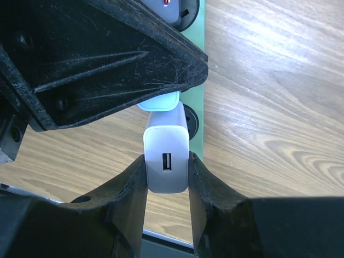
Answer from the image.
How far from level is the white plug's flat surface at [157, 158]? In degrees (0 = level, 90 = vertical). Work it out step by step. Normal (right, down, forward): [-0.02, 0.39, -0.92]
Up: [-0.02, 0.42, -0.91]
Result: 2°
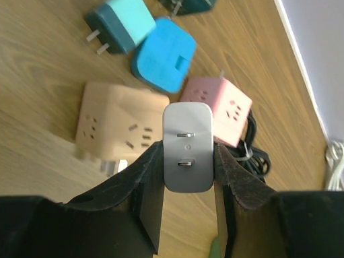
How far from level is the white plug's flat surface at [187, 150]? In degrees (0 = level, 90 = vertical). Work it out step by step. Normal (right, down, forward): [-0.08, 0.01, -1.00]
Up: [0.63, 0.18, -0.75]
Result: 45°
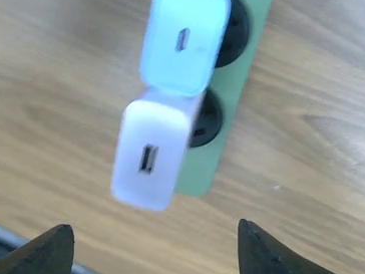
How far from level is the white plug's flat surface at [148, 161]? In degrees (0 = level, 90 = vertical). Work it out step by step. Normal (right, down, forward): [-0.13, 0.35, -0.93]
Up: [-0.15, 0.36, -0.92]
Result: 2°
